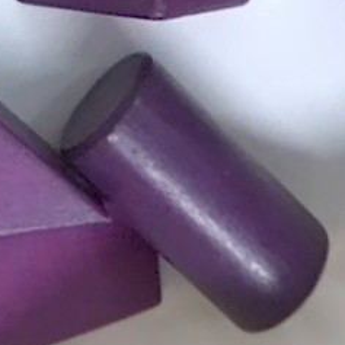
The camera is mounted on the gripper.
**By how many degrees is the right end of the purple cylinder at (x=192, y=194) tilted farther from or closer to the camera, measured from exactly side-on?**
20 degrees farther

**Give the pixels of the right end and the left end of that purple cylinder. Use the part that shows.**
(x=303, y=301) and (x=87, y=94)

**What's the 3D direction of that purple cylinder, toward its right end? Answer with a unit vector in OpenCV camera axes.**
x=0.71, y=0.63, z=0.31

